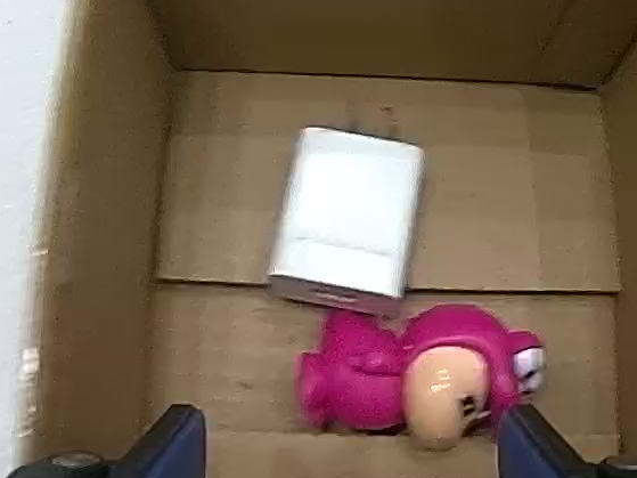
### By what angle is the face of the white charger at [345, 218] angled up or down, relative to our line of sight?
Up by 20 degrees.

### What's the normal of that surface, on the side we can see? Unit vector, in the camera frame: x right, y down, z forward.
[0.00, -0.31, -0.95]

